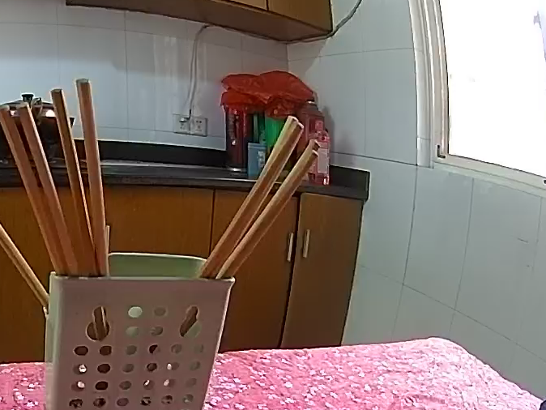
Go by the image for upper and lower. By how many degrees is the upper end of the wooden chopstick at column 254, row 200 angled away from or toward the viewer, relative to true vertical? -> toward by 7 degrees
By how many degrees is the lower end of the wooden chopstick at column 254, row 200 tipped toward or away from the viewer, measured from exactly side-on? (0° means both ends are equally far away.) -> away by 10 degrees
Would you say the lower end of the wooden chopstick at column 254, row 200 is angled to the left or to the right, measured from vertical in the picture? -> left
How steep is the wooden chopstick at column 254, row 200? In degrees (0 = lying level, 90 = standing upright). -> 64 degrees
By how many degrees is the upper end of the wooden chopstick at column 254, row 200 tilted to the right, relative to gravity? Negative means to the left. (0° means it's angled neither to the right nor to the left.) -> 25
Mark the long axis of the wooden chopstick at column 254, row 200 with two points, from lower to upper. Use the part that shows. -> column 205, row 279 and column 299, row 120
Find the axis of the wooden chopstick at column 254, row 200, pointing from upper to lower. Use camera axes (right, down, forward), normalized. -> (-0.54, 0.82, 0.16)
